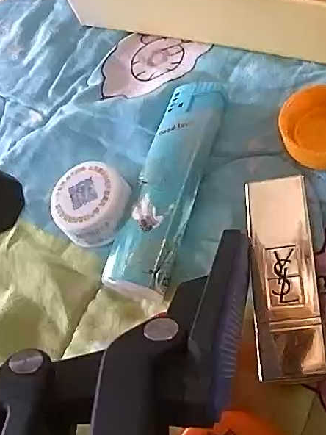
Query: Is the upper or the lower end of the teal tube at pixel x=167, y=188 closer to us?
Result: lower
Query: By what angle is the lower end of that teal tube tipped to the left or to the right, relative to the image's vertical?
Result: left by 18 degrees
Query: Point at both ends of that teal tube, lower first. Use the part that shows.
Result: x=133, y=297 and x=206, y=79
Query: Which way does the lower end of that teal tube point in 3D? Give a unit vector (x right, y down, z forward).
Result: (-0.30, 0.90, -0.33)
